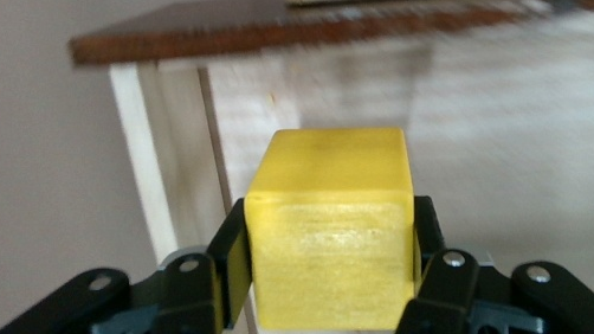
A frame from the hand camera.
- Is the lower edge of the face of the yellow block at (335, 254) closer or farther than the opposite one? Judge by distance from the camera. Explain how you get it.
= Normal (right, down, forward): x=-0.13, y=0.41, z=-0.91
Result: farther
